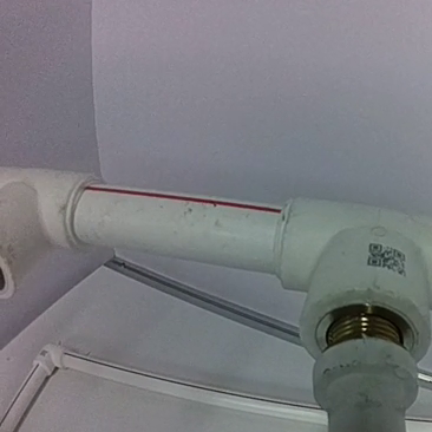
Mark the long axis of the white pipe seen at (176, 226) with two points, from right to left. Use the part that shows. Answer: (278, 245) and (75, 208)
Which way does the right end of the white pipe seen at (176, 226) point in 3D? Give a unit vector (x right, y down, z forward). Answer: (0.92, 0.16, -0.35)
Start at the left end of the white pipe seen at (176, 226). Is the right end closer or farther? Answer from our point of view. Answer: Closer.
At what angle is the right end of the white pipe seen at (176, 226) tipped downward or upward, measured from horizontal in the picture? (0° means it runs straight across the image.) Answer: Downward by 10 deg.
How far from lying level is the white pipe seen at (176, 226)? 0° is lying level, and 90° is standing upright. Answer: 1 deg.
